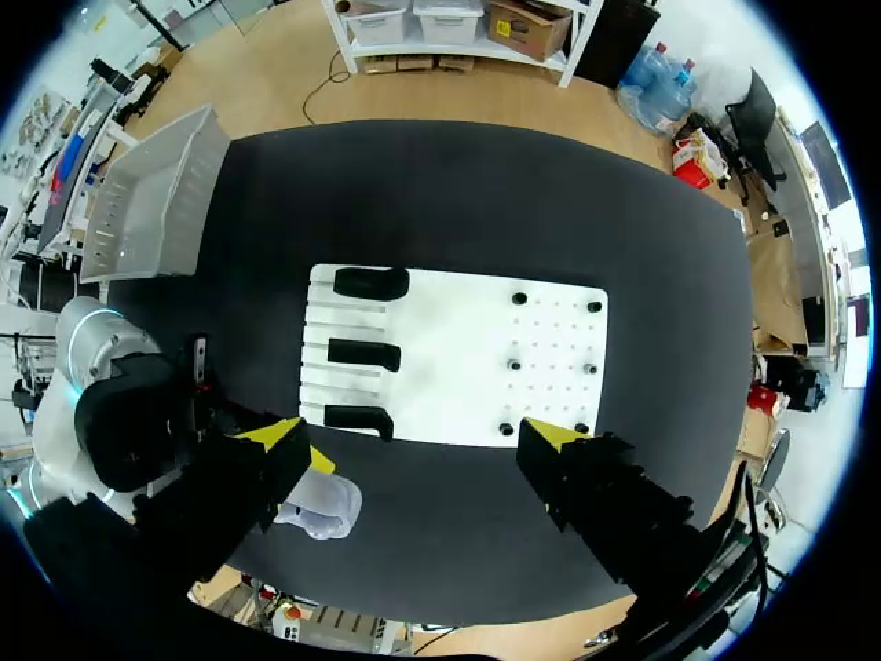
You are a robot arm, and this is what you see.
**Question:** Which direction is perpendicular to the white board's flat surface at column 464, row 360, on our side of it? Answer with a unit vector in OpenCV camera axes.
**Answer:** (0.00, -0.03, -1.00)

